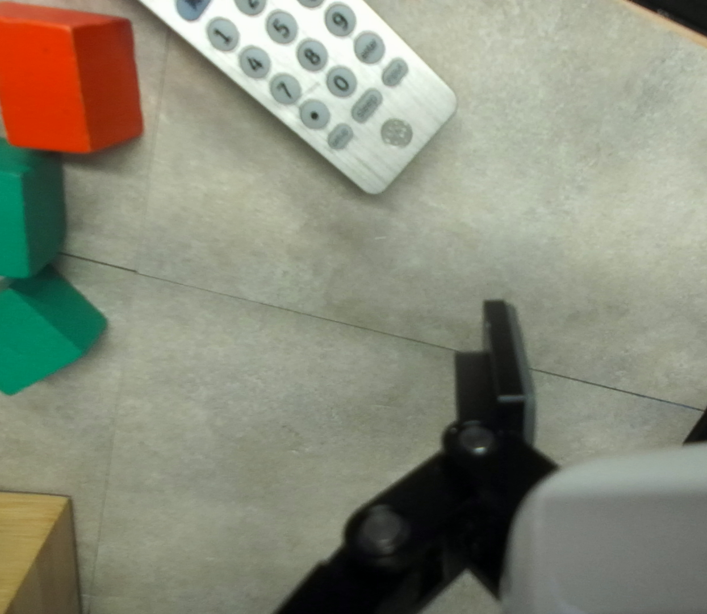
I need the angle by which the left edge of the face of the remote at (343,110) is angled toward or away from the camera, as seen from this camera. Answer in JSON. {"direction": "away", "degrees": 6}
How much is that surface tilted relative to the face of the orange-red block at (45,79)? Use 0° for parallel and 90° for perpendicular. 13 degrees
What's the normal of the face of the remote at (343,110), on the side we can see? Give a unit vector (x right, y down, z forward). [-0.09, 0.33, -0.94]
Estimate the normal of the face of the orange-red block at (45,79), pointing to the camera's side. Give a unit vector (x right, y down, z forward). [-0.02, 0.53, -0.85]
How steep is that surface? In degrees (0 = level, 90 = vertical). 1 degree
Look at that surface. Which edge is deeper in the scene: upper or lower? Lower
